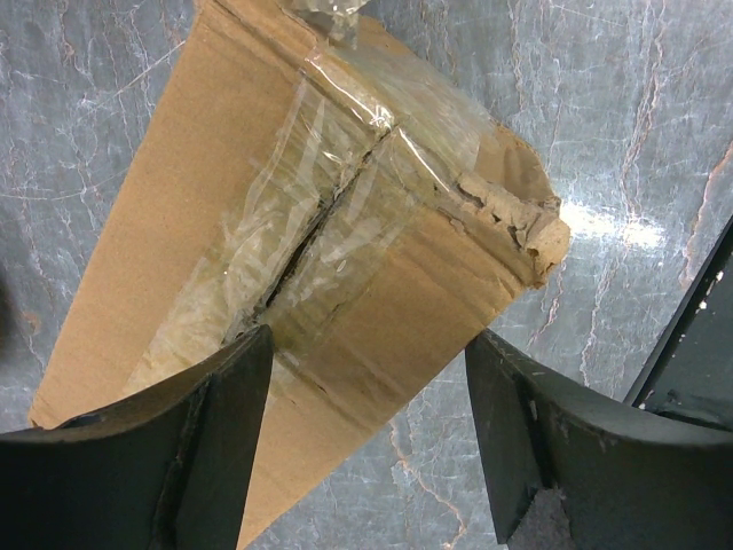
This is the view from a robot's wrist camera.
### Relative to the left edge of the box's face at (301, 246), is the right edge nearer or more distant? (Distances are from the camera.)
Nearer.

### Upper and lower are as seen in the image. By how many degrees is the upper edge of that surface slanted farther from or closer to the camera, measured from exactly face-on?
Closer by 17°.

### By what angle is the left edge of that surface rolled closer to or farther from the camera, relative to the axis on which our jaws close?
Farther by 15°.

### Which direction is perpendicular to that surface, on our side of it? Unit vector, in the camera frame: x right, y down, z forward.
[-0.27, 0.32, -0.91]

